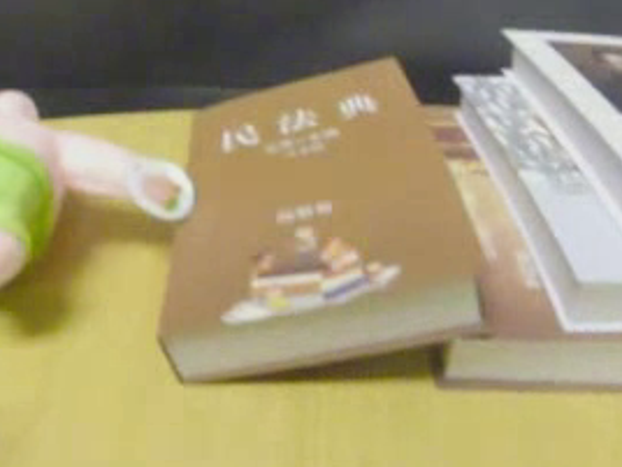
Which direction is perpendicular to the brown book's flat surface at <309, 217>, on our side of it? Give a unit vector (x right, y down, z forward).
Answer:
x=-0.27, y=-0.77, z=-0.57
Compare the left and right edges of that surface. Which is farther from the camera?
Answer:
Left.
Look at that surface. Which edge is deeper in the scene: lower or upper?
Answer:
Upper.
